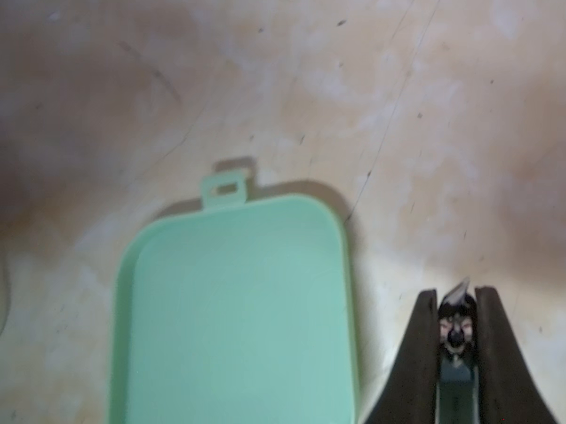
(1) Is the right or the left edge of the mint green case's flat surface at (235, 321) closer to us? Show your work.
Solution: Normal (right, down, forward): x=-0.51, y=0.06, z=-0.86
Result: Right
